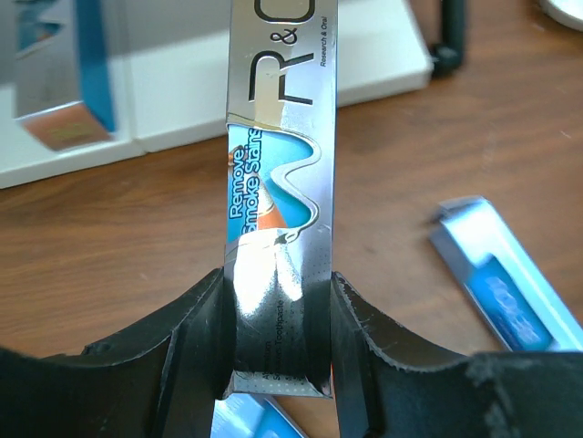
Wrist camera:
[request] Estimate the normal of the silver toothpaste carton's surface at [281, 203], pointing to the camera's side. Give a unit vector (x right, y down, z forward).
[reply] [-0.01, -0.15, -0.99]
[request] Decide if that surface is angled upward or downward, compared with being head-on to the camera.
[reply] Up
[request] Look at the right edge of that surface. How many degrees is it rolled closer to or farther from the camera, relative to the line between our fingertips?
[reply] Closer by 1°
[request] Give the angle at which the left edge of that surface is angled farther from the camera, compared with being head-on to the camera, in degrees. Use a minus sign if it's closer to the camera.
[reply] 2
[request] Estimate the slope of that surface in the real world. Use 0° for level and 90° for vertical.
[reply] 8°
